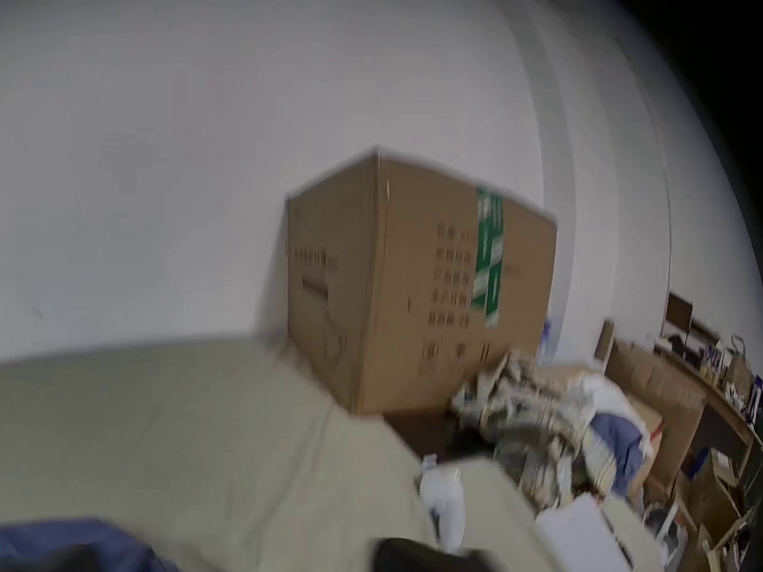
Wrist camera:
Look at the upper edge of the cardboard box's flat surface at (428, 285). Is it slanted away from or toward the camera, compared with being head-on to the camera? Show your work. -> Normal (right, down, forward): (0.46, 0.16, -0.87)
Result: toward
